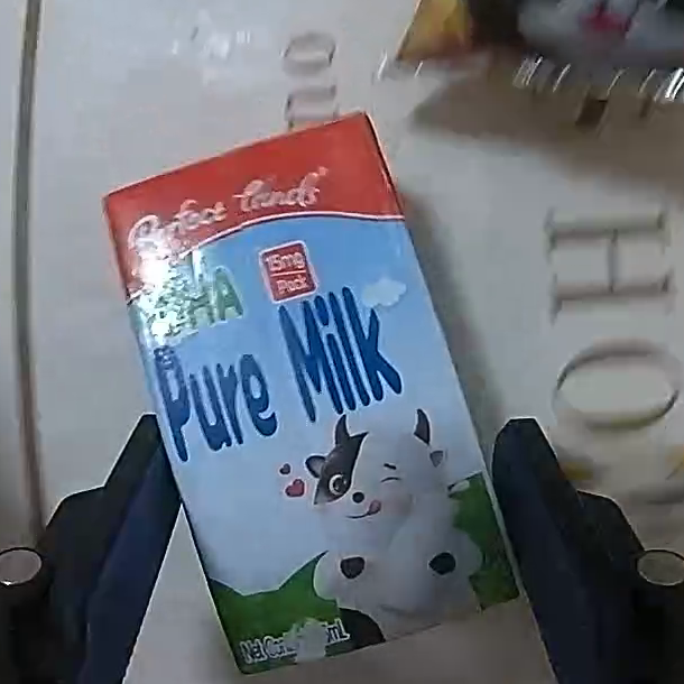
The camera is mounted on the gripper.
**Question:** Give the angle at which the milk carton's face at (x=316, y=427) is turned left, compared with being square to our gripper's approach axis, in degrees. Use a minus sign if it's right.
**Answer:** -1

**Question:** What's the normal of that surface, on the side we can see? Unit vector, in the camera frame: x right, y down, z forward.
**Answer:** (0.03, -0.11, -0.99)

